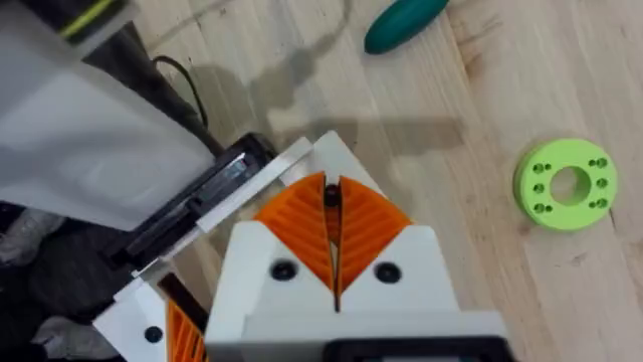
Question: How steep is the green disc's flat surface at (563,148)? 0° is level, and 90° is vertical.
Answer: 1°

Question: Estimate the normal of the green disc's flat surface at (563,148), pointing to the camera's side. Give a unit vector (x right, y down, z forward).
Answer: [-0.05, 0.12, -0.99]

